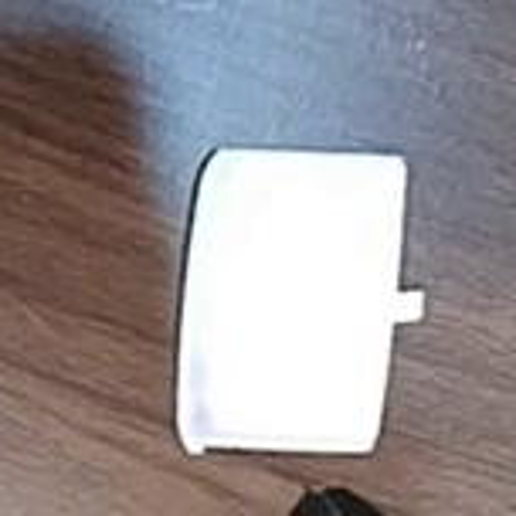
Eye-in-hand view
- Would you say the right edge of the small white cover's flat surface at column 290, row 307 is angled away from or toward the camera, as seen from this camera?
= Away from the camera
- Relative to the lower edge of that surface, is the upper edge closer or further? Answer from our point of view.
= Closer
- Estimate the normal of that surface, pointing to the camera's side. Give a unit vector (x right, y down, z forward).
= [0.15, 0.11, -0.98]
